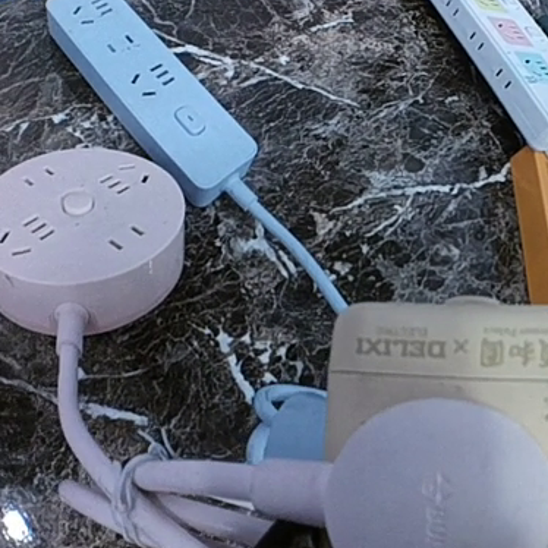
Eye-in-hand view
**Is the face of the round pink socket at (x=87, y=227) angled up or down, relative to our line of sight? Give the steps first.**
Normal (right, down, forward): [0.23, -0.68, -0.70]
Result: up

